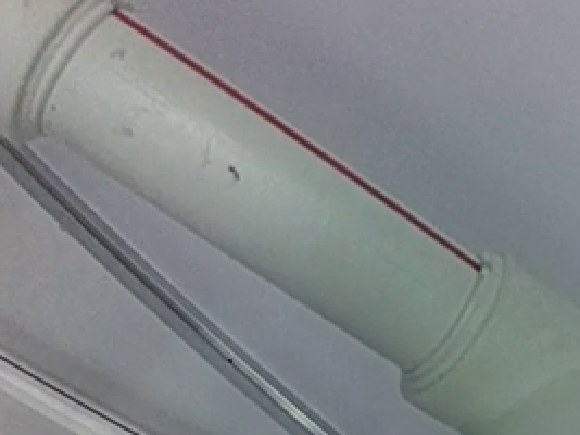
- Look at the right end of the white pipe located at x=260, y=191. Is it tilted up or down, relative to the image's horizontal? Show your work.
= Ends: right x=452, y=325; left x=67, y=58
Result: Down.
